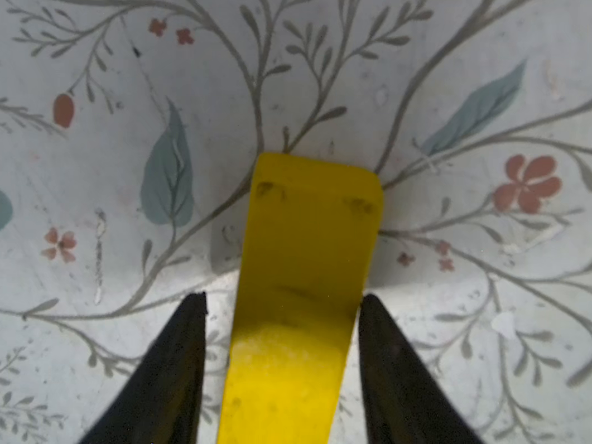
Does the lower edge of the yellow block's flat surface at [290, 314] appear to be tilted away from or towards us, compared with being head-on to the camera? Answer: Away from us.
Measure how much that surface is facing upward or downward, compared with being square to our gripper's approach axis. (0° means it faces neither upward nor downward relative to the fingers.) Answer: 14 degrees upward.
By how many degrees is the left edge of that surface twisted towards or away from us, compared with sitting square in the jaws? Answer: 2 degrees away from us.
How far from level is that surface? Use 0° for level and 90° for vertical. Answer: 3 degrees.
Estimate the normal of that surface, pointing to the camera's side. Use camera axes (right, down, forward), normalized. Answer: (-0.02, 0.48, -0.88)
